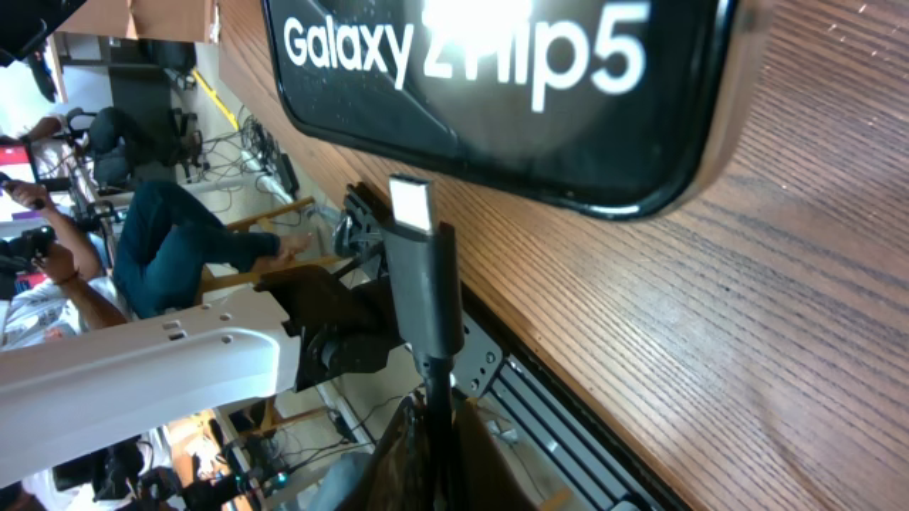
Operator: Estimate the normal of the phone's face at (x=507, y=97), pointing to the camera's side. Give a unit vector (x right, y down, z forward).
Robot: x=-0.67, y=0.31, z=-0.68
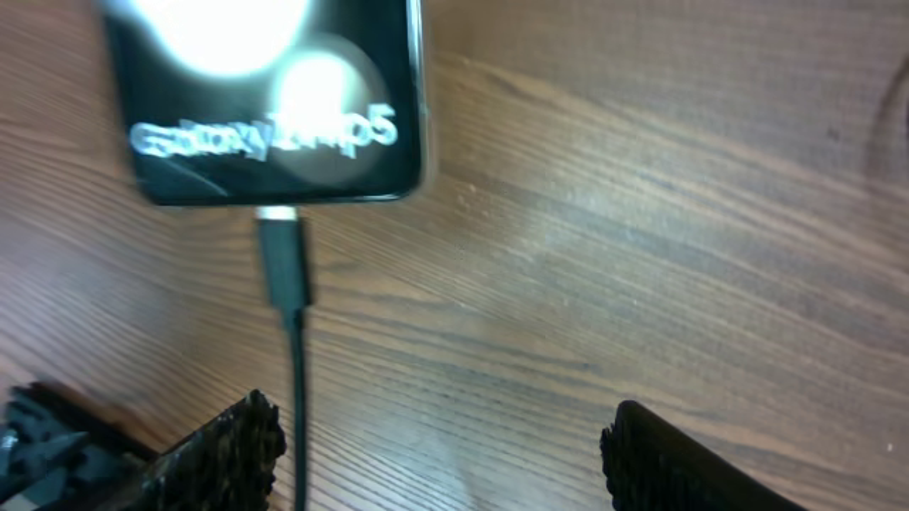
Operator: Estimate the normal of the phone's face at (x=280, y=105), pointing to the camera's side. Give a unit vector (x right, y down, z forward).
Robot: x=-0.15, y=0.18, z=-0.97
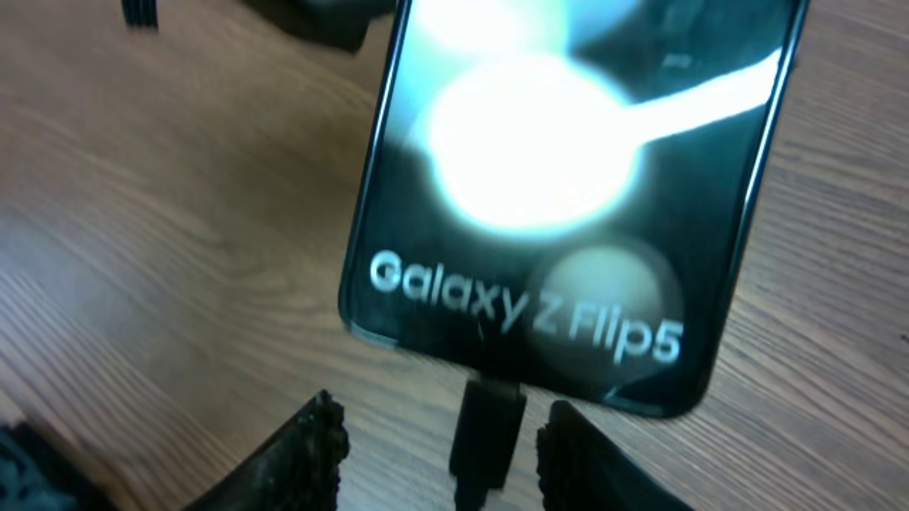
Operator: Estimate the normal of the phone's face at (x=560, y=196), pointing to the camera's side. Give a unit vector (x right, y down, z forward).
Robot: x=-0.16, y=0.03, z=-0.99
